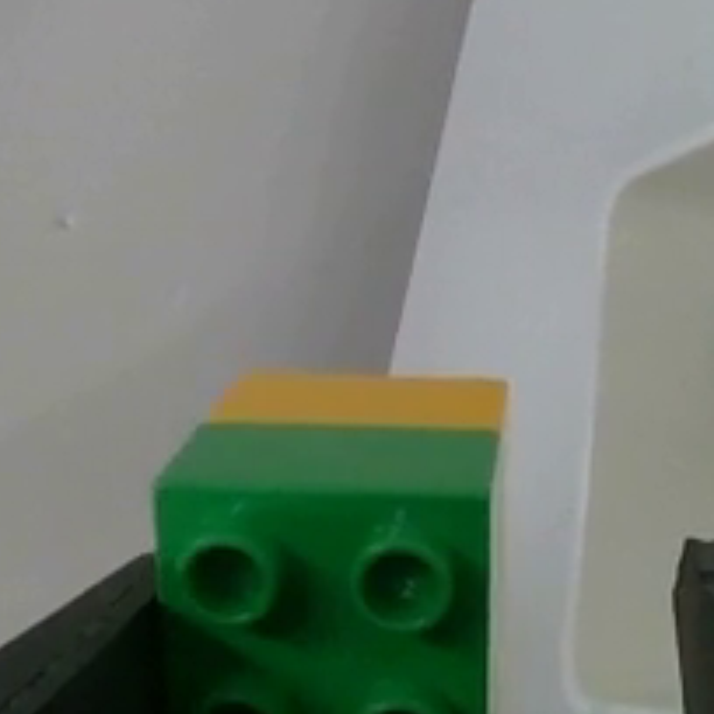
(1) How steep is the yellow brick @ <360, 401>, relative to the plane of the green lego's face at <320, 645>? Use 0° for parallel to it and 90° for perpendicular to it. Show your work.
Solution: Ends: right <505, 405>; left <212, 396>
Axis, left to right (right, down, forward): x=0.99, y=0.03, z=-0.17
Other normal: x=-0.14, y=0.25, z=-0.96
Result: 1 degree
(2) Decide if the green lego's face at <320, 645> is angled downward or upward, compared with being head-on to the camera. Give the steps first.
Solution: Normal (right, down, forward): x=-0.14, y=0.25, z=-0.96
Result: Downward
